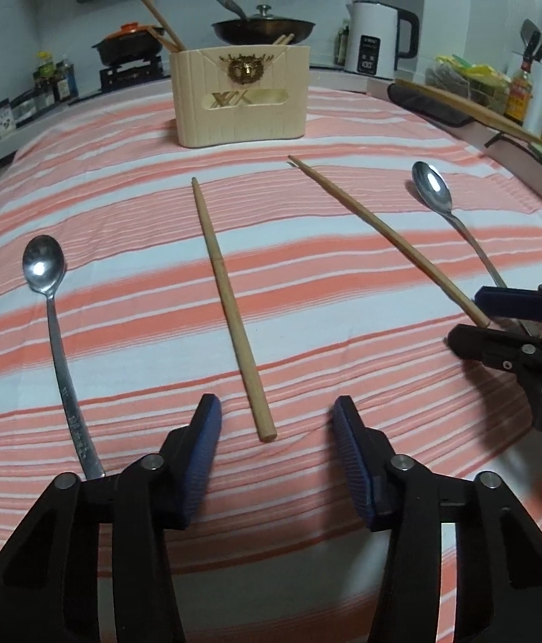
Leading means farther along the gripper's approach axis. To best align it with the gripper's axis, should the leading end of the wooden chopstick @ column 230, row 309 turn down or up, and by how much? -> turn it 37 degrees down
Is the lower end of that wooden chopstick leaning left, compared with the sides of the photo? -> nope
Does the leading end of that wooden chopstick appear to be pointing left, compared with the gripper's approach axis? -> yep
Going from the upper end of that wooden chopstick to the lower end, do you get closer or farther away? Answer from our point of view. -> closer
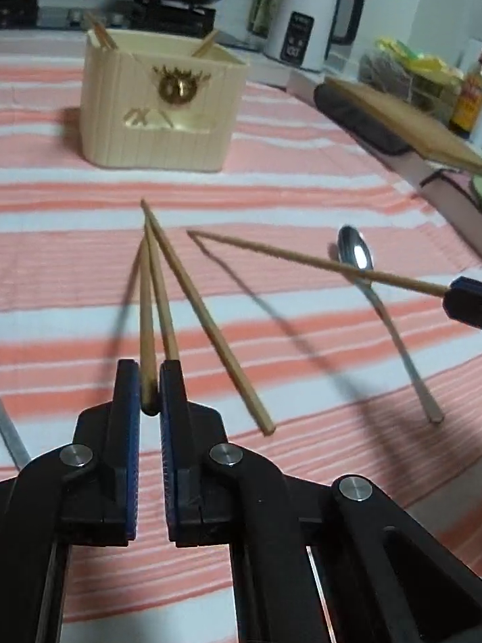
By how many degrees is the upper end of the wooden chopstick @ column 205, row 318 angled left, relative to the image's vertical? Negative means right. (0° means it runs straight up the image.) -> 29
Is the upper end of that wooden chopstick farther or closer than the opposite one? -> farther
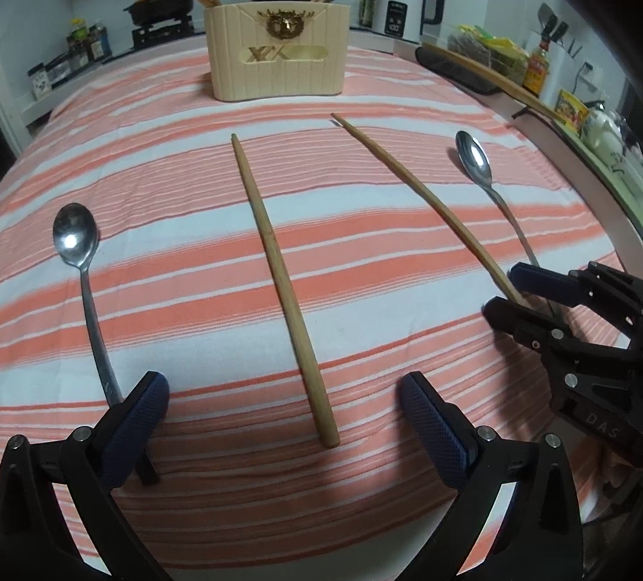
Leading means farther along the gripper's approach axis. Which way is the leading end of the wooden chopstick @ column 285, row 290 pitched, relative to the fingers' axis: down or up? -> up
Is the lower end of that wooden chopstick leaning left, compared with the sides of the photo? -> nope
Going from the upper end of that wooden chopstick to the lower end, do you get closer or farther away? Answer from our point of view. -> closer
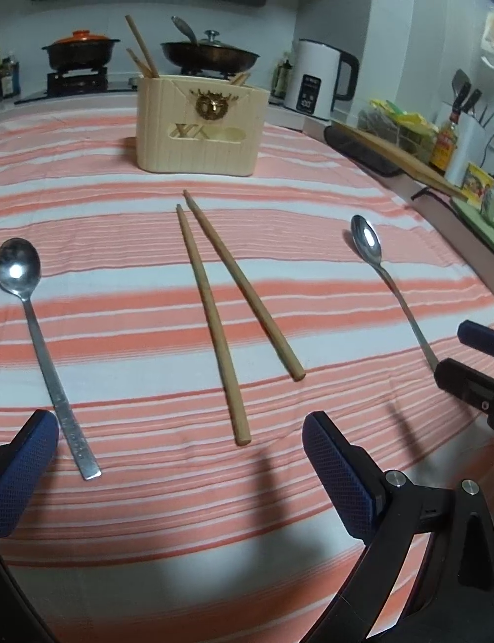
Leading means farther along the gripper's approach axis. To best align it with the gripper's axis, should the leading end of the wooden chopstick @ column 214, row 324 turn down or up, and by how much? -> turn it 35 degrees down
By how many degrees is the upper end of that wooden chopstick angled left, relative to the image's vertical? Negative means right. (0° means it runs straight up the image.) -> 16
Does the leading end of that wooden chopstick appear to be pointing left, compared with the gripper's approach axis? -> yep
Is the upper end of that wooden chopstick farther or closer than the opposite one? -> farther
